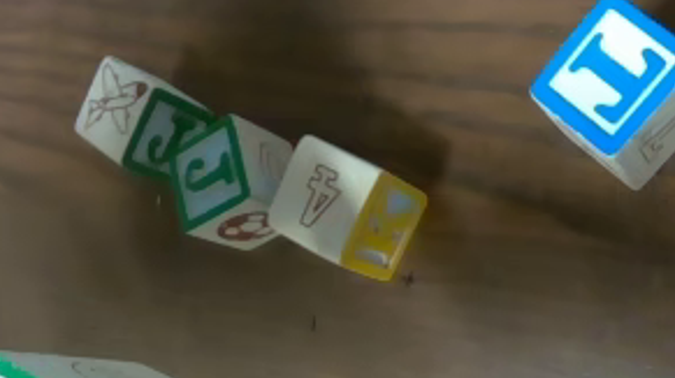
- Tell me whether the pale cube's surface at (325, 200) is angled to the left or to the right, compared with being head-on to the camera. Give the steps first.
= Normal (right, down, forward): x=-0.55, y=-0.26, z=-0.79
Result: to the left
